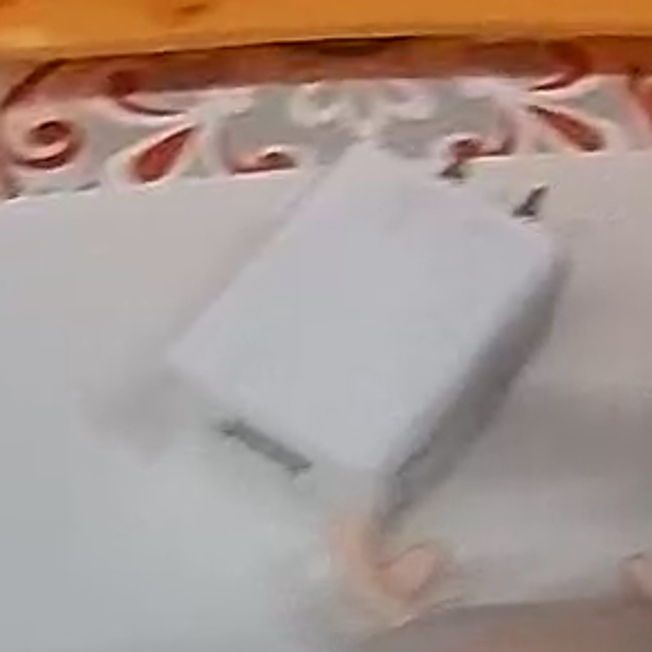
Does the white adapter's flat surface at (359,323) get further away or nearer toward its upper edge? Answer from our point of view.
further away
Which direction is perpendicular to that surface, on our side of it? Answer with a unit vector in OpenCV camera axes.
(0.01, -0.57, -0.82)
